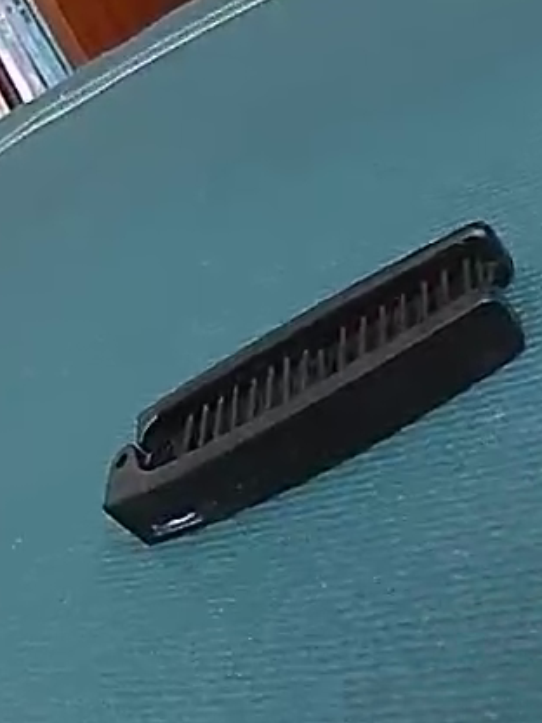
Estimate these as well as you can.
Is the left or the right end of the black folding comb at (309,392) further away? Left.
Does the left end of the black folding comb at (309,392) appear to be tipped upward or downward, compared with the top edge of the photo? Down.
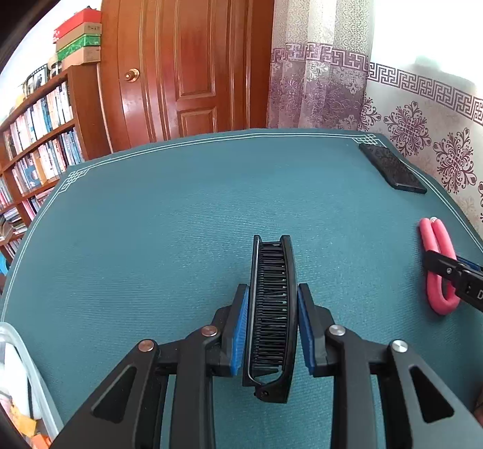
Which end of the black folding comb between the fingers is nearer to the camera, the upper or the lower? Lower.
